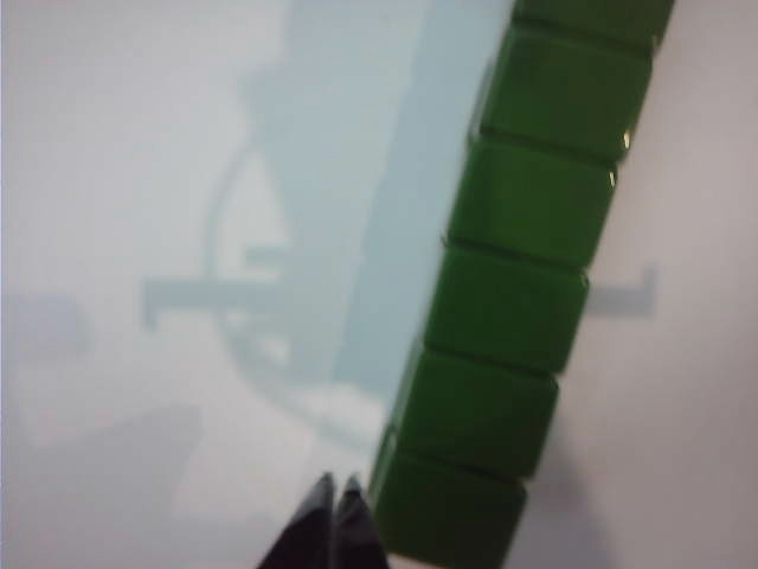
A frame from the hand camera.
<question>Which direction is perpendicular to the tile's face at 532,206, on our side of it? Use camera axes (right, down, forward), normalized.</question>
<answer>[-0.06, 0.07, -1.00]</answer>
